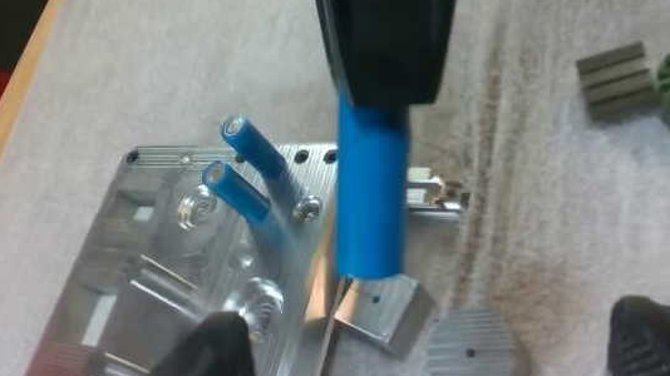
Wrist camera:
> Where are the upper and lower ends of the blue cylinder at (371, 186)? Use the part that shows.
(374, 96) and (368, 278)
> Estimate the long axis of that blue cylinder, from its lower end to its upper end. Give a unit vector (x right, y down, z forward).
(0.02, -0.96, -0.28)
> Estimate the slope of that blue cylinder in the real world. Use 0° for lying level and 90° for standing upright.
40 deg.
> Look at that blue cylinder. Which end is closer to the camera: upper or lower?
Upper.
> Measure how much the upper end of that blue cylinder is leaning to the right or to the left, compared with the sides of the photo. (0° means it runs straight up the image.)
Right by 2 deg.
